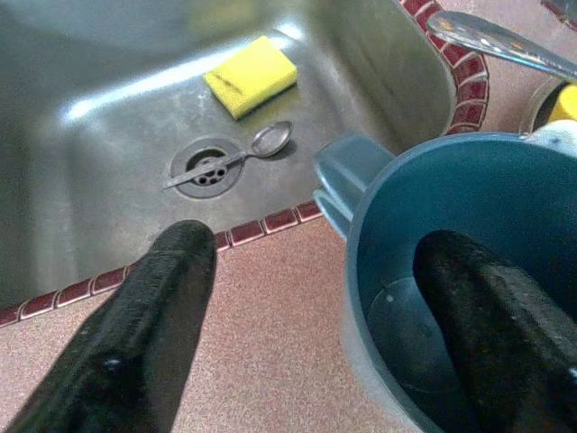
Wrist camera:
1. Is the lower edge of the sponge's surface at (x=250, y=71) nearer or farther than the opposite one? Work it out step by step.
Normal (right, down, forward): x=-0.07, y=-0.28, z=-0.96
Result: Nearer
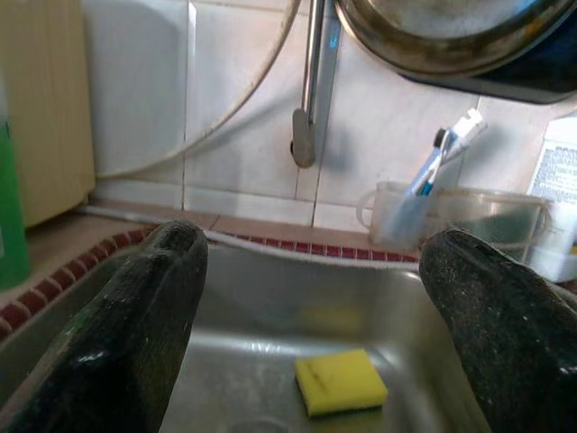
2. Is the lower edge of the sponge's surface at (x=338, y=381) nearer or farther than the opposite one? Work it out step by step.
Normal (right, down, forward): x=0.06, y=-0.89, z=-0.45
Result: Nearer
